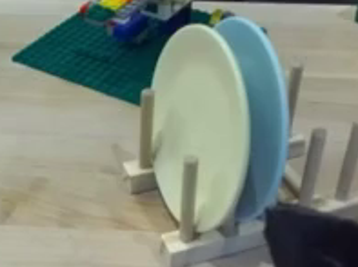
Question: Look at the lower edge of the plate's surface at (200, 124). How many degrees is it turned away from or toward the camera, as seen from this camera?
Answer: away by 5°

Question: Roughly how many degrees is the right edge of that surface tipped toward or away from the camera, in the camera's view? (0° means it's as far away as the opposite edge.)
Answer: toward by 63°

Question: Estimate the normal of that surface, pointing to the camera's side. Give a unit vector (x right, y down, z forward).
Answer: (-0.90, 0.04, -0.42)

